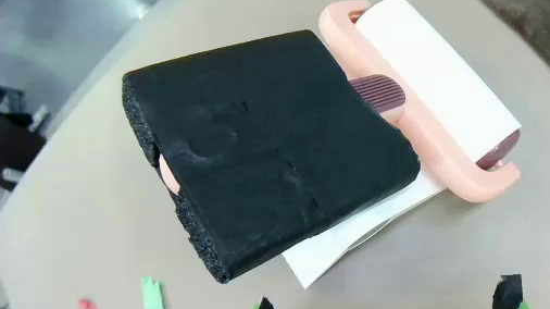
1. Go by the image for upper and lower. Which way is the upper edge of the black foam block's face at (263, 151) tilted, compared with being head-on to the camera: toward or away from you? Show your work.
Normal (right, down, forward): [0.20, -0.51, -0.84]
Result: Away from me
